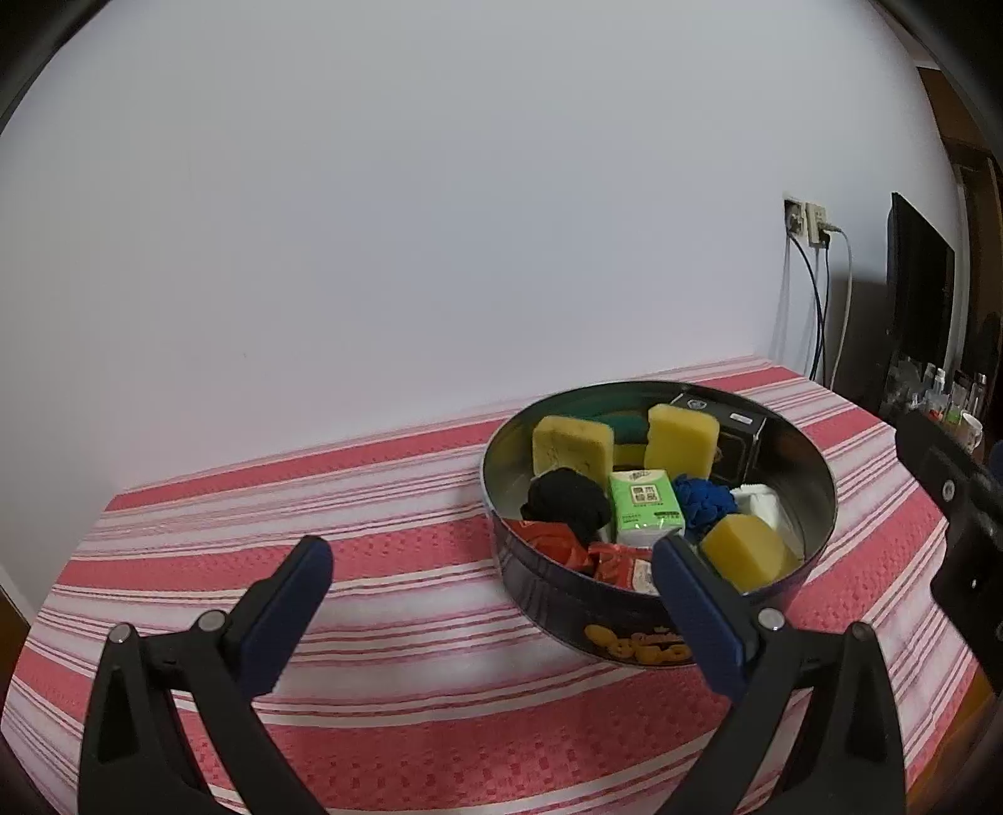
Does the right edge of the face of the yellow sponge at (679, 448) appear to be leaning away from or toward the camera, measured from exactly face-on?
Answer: toward
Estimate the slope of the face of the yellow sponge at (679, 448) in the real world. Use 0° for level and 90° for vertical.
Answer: 81 degrees
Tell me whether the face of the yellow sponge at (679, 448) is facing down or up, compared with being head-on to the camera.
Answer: down
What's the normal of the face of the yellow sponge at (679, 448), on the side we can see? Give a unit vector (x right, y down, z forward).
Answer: (-0.63, 0.26, -0.73)
